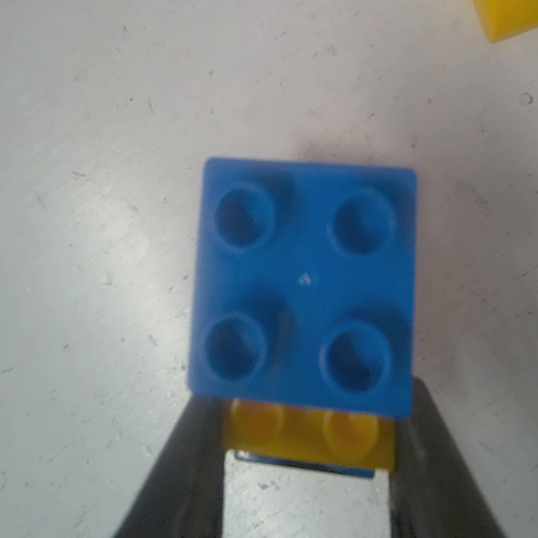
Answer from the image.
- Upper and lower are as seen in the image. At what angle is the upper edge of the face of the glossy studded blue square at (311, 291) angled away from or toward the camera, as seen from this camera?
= 6° toward
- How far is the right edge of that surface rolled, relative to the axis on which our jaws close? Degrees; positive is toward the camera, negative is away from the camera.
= 4
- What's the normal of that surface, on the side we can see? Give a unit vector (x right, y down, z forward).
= [-0.07, 0.06, -1.00]
